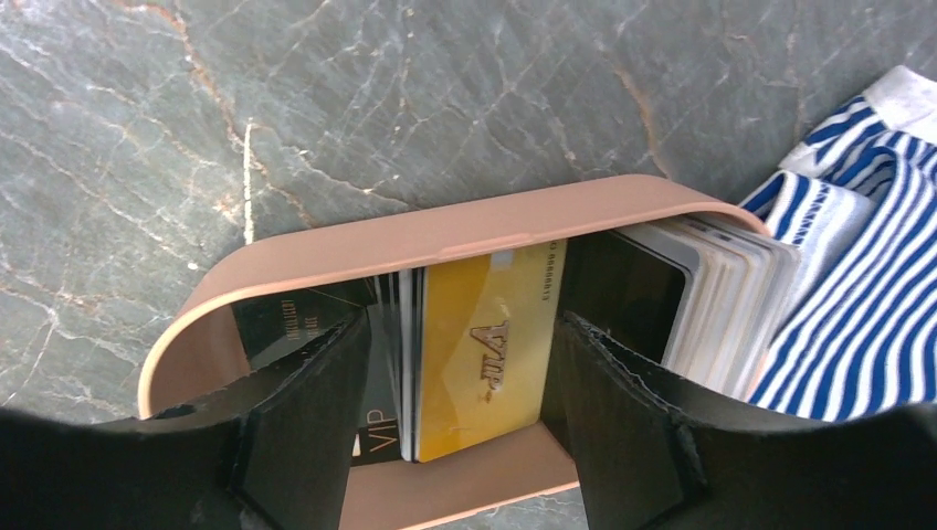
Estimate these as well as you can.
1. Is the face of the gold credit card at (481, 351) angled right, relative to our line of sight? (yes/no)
yes
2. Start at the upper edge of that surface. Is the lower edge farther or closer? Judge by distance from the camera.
farther
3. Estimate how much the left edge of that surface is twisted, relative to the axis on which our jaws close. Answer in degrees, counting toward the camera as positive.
24
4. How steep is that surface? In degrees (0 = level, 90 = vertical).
11°
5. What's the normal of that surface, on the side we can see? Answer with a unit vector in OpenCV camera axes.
(0.40, 0.37, -0.84)
